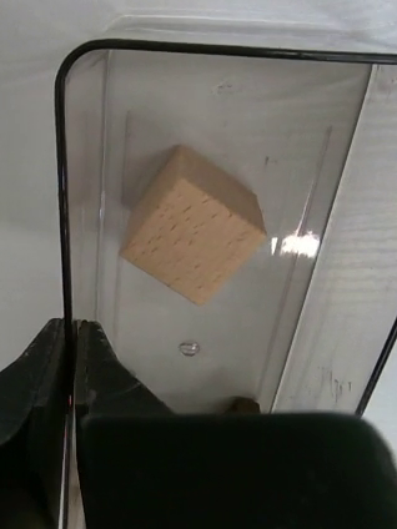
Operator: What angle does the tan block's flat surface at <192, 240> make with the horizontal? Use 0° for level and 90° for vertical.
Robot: 4°
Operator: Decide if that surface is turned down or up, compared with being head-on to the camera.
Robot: down
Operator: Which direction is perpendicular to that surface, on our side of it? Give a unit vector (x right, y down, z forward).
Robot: (0.06, 0.45, -0.89)
